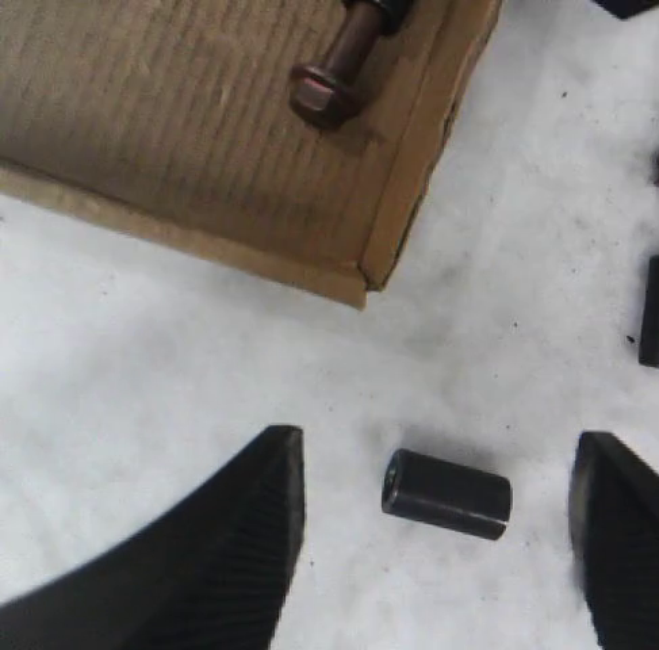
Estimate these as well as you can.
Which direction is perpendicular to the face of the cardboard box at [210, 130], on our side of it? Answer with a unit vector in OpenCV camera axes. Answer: [0.07, 0.08, -0.99]
